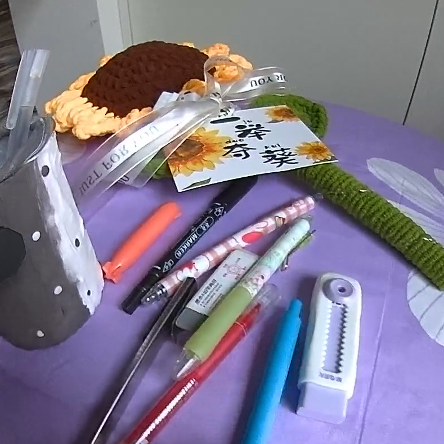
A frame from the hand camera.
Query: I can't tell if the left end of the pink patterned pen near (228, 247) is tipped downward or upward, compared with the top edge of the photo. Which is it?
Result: Down.
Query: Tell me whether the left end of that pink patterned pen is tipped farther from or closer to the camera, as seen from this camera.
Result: Closer.
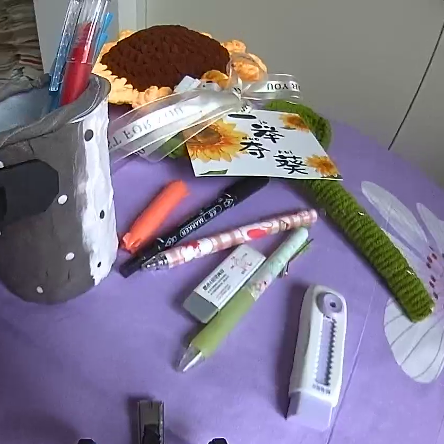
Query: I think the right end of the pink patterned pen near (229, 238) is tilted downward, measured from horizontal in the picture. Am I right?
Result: No.
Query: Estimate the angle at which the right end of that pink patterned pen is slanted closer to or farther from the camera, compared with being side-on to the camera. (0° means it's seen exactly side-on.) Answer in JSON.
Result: {"direction": "farther", "degrees": 33}
